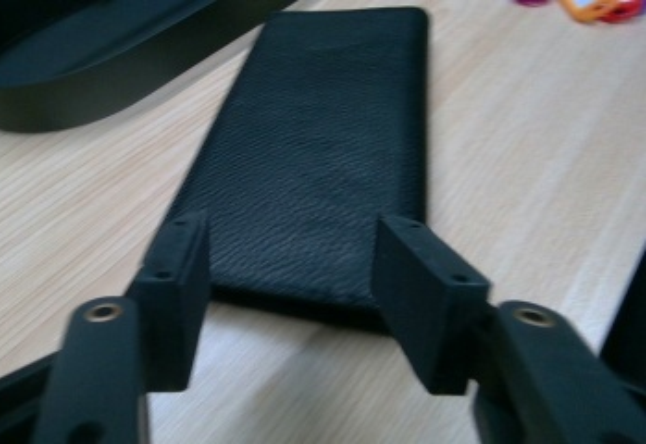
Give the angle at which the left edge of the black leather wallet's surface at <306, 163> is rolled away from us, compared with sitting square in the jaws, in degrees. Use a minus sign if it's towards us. 6
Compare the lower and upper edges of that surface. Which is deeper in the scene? The upper edge.
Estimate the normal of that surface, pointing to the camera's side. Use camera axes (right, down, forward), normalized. (0.03, -0.60, -0.80)
